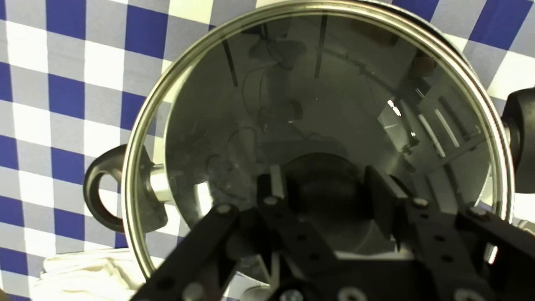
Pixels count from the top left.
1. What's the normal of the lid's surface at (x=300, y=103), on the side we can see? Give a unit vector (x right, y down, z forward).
x=-0.03, y=0.07, z=-1.00
